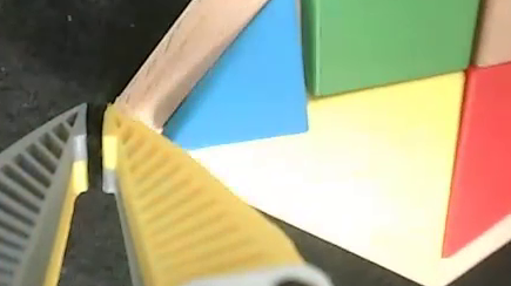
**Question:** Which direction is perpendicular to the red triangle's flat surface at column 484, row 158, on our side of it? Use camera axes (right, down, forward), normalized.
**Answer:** x=0.22, y=0.66, z=-0.71

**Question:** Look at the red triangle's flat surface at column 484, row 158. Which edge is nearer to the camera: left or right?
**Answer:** The left edge

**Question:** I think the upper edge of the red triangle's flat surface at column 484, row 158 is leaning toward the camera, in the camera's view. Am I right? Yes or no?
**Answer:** Yes

